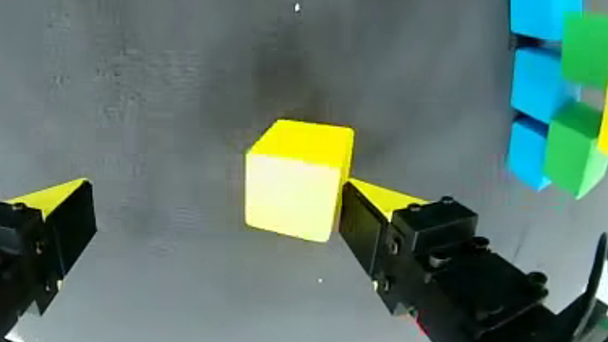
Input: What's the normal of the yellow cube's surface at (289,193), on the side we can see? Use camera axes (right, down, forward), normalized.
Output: (-0.17, 0.44, -0.88)
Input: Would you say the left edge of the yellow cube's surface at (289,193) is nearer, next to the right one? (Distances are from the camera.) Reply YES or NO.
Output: NO
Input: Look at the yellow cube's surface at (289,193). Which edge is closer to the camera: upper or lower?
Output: the upper edge
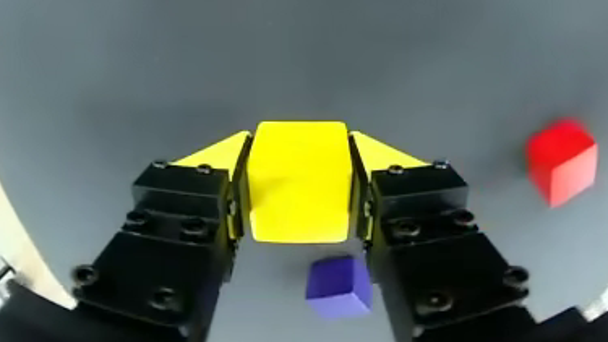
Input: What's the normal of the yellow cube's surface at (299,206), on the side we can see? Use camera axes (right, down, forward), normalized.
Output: (-0.06, 0.57, -0.82)
